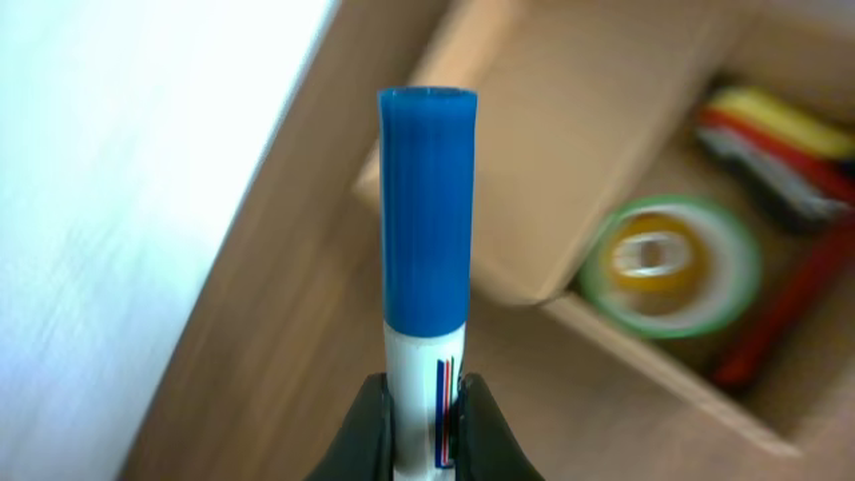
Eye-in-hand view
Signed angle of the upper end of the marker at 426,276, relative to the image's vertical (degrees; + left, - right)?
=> -1
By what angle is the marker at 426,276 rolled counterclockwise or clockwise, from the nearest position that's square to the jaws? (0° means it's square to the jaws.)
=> 0 degrees
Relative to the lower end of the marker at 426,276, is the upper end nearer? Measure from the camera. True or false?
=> true
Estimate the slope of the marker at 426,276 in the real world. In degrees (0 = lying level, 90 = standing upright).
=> 20 degrees
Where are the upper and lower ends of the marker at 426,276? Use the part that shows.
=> 429,87 and 423,479
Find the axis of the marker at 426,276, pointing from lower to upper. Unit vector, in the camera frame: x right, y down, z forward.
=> x=0.01, y=-0.95, z=-0.33
